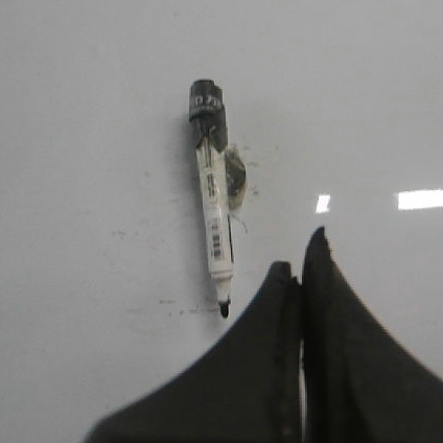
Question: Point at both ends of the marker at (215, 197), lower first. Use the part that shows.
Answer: (224, 317) and (206, 79)

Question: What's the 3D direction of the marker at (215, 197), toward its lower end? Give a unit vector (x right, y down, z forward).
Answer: [0.08, 1.00, 0.00]

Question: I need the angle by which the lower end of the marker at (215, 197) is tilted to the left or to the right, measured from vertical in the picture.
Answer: to the right by 4°

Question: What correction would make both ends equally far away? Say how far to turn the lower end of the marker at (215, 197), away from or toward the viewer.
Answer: turn it away from the viewer by 3°

